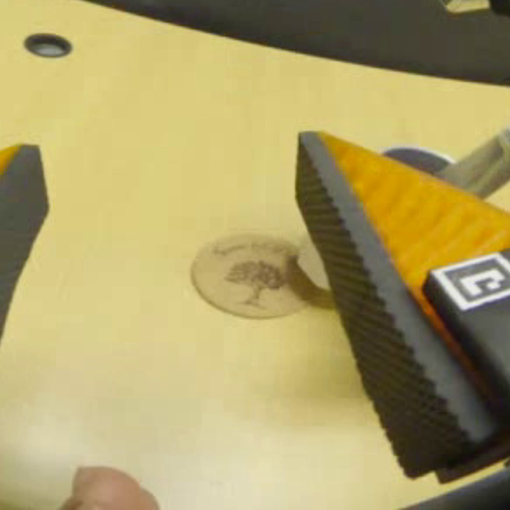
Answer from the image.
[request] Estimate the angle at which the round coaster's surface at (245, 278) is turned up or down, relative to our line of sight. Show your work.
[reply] Normal (right, down, forward): [0.27, -0.57, -0.78]
Result: 33° up.
